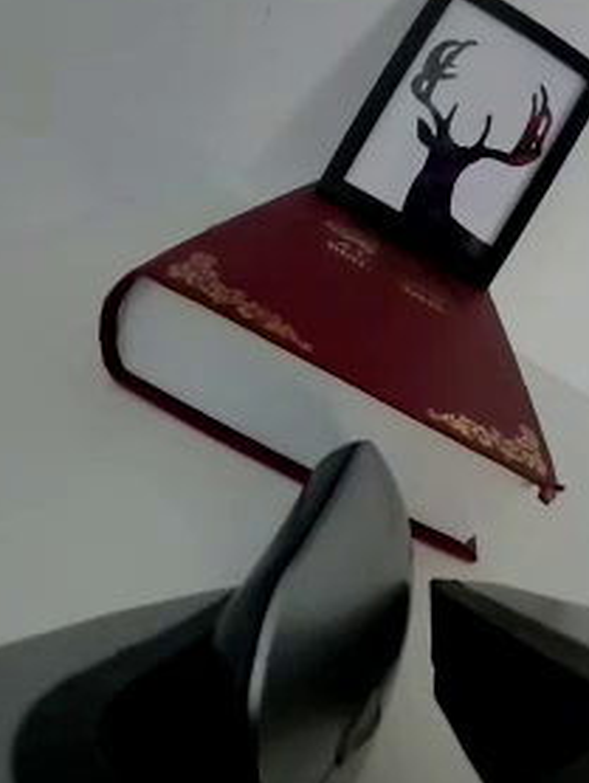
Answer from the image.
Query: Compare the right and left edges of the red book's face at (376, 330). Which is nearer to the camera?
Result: The left edge
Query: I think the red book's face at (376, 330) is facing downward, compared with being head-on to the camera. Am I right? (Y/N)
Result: N
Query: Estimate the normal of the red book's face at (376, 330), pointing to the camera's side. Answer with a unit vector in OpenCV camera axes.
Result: [0.39, -0.70, -0.60]
